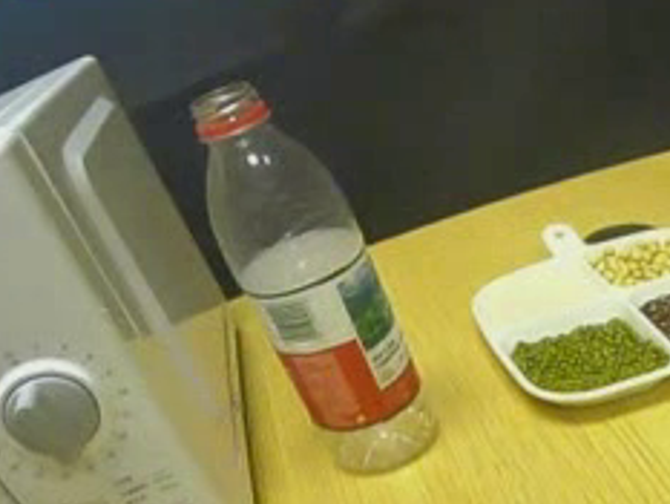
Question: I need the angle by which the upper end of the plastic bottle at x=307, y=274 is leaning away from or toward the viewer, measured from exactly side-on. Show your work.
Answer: Ends: upper x=217, y=87; lower x=397, y=464
Axis, lower to upper (right, down, forward): (-0.36, -0.91, -0.21)
Result: 14° toward

